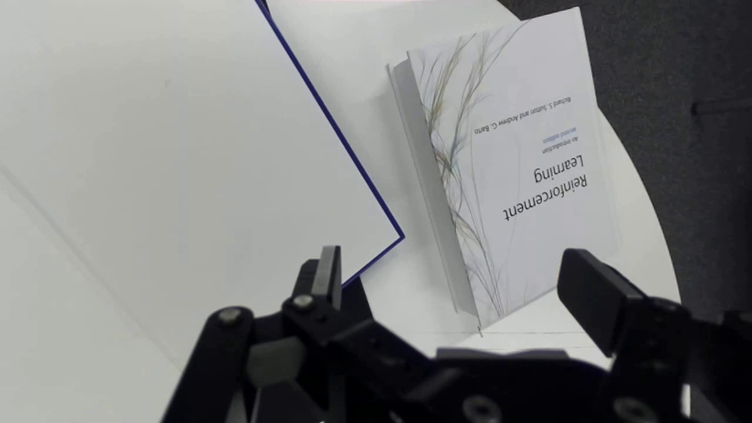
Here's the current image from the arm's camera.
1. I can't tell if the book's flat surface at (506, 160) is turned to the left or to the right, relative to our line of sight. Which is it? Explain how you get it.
Normal (right, down, forward): x=0.40, y=0.09, z=-0.91
Result: Right.
